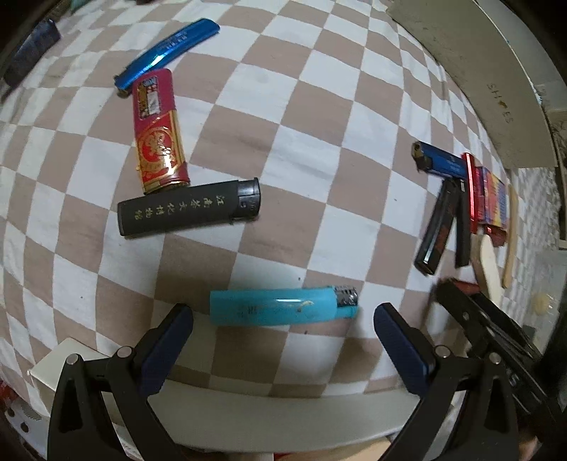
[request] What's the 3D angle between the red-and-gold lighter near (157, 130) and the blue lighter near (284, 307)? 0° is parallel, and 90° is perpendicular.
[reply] 73 deg
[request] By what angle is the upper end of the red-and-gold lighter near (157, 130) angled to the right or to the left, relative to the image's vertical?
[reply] To the left by 6 deg
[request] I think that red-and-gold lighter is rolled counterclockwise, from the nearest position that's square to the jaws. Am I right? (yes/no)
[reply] Yes
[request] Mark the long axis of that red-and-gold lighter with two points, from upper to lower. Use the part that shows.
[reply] (153, 70) and (167, 190)
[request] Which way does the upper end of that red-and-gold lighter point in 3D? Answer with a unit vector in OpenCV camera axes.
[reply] (-0.25, -0.96, -0.10)
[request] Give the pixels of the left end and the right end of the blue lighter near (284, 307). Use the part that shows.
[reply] (209, 308) and (358, 301)
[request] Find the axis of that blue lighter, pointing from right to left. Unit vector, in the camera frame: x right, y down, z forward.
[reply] (-0.98, -0.03, -0.21)
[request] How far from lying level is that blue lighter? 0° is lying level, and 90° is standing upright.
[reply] 1 deg
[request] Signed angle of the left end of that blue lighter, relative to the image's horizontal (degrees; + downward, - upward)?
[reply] 2
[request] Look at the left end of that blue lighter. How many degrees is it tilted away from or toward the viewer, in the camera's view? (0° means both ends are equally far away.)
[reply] Toward the viewer by 14 deg
